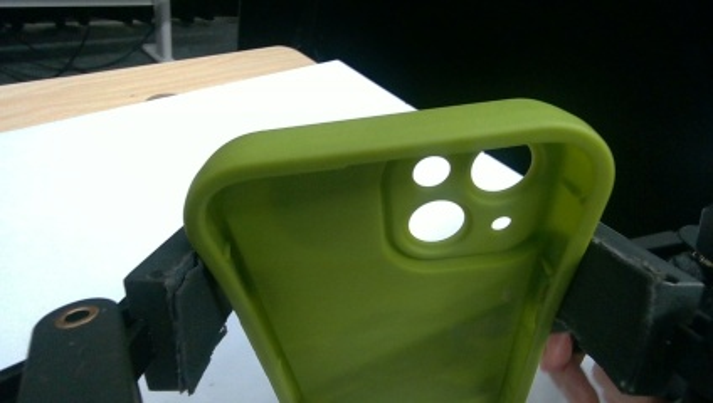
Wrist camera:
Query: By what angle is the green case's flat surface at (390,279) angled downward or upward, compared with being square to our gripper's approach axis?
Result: 13 degrees down
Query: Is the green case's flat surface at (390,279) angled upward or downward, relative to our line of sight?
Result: Down
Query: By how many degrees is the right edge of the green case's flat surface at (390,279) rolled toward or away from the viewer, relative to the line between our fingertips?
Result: 4 degrees away
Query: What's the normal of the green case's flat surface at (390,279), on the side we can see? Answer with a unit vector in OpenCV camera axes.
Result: [0.06, 0.52, -0.85]
